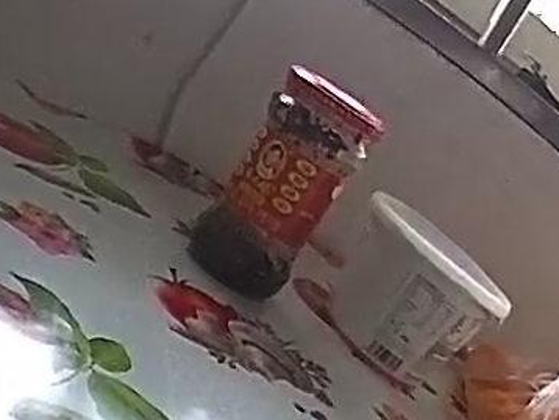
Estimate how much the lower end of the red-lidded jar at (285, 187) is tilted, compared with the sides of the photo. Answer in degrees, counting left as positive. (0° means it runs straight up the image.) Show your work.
Ends: lower (226, 284); upper (341, 89)
Result: 31
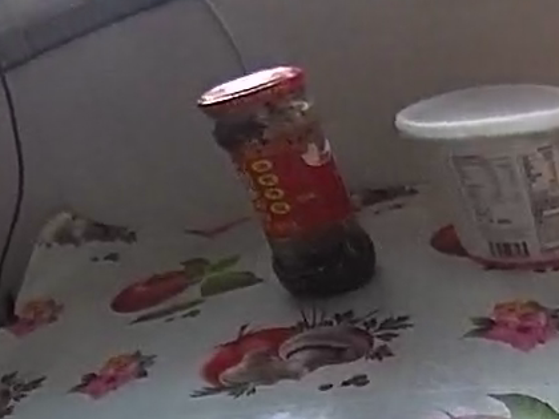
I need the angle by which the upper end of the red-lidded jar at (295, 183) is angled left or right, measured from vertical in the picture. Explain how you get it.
Ends: upper (244, 76); lower (339, 293)
Result: 24° left
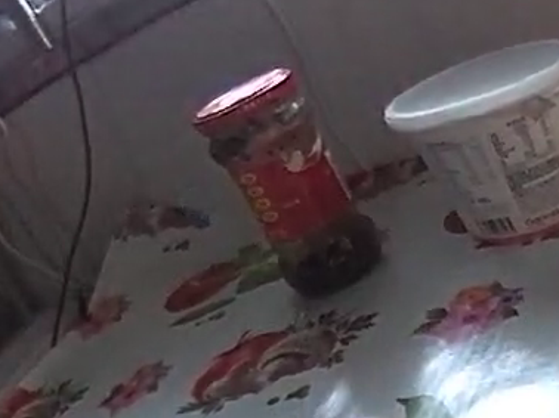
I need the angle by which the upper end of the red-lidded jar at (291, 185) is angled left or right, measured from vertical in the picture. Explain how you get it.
Ends: upper (237, 86); lower (344, 286)
Result: 28° left
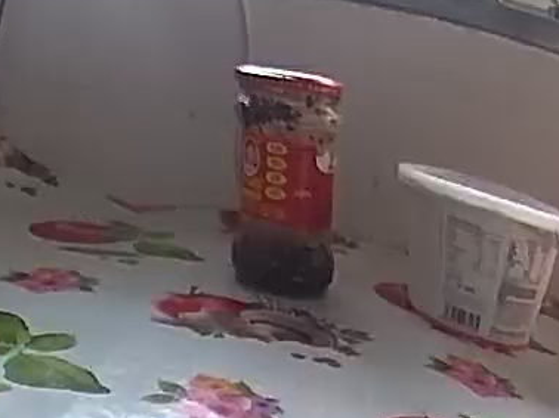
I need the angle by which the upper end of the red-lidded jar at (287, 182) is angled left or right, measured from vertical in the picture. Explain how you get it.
Ends: upper (288, 70); lower (280, 294)
Result: 2° right
